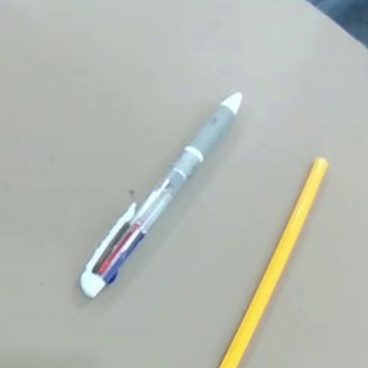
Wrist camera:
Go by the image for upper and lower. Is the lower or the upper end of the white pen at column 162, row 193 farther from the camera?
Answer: Upper
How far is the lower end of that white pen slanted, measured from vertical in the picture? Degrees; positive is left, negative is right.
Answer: 39
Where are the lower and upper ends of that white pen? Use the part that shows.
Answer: column 83, row 292 and column 242, row 95
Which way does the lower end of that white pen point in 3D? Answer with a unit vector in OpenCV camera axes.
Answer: [-0.55, 0.69, -0.47]
